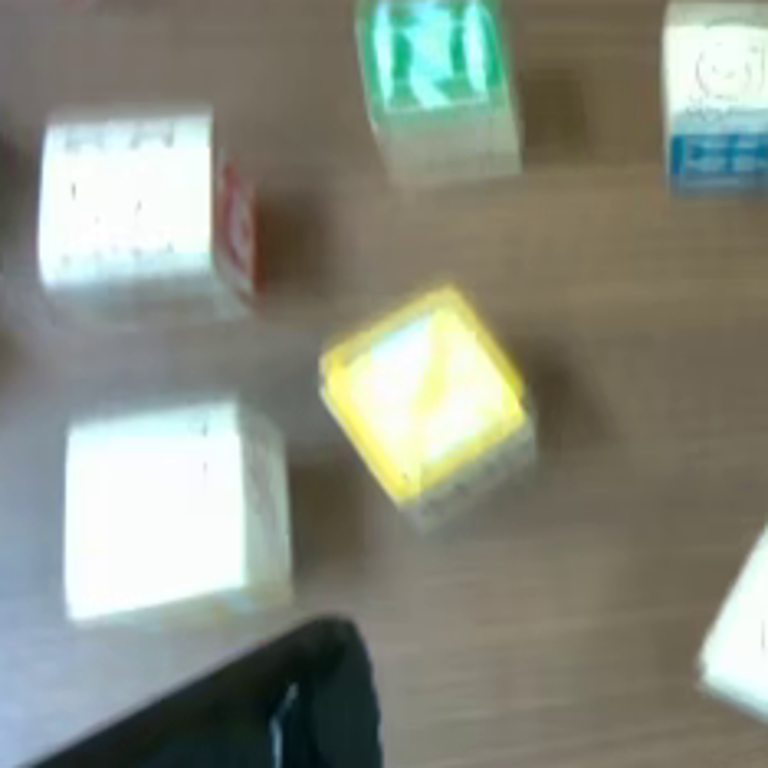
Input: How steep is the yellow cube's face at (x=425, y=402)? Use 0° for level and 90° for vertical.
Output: 4°
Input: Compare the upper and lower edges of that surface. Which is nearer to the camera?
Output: lower
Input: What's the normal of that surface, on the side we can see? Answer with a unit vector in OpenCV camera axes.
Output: [-0.20, -0.24, -0.95]
